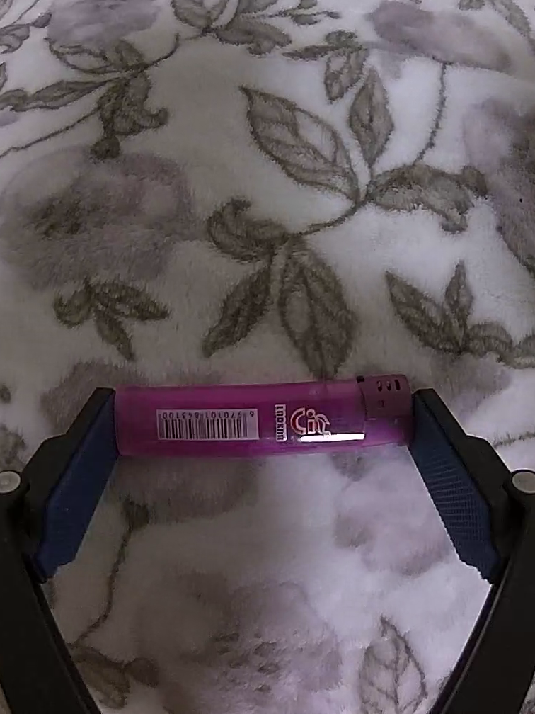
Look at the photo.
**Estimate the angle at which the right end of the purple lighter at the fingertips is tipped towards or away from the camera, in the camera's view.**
Away by 1 deg

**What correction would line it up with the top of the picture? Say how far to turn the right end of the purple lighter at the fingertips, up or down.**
Turn it down by 2 deg

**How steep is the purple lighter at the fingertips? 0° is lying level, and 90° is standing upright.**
1 deg

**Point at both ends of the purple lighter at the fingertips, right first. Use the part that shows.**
x=412, y=408 and x=114, y=421

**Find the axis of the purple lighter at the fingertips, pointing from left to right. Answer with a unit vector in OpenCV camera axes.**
(1.00, -0.04, 0.03)

